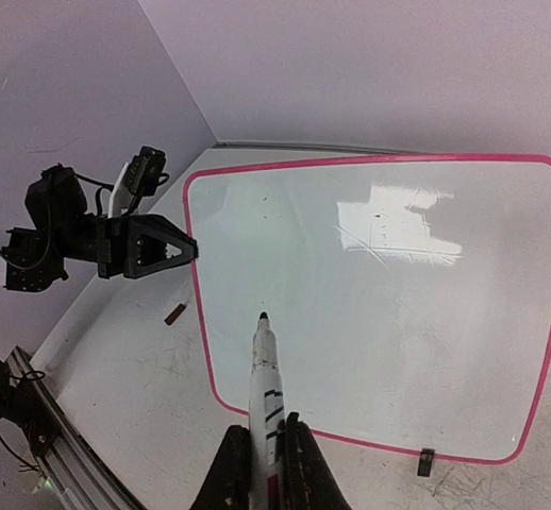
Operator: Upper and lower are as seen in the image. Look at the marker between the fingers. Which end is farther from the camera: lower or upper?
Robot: the upper end
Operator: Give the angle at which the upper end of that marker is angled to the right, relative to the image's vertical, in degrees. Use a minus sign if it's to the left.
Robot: 1
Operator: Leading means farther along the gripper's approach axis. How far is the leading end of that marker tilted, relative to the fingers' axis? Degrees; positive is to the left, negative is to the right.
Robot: -1
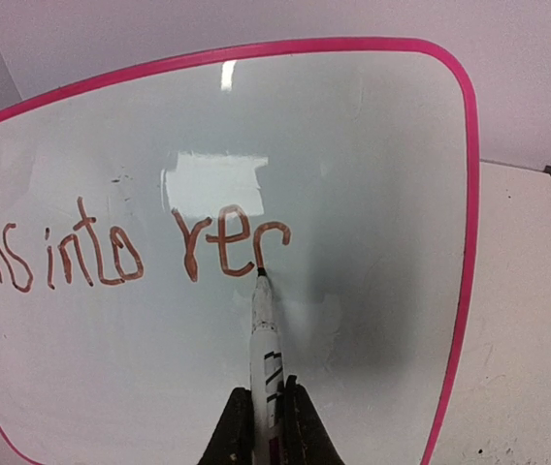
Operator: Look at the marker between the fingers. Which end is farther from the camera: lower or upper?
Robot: the upper end
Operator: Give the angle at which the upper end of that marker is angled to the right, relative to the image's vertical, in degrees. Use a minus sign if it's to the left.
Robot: -2
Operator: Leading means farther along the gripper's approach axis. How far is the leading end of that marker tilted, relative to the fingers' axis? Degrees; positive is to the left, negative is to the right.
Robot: 1
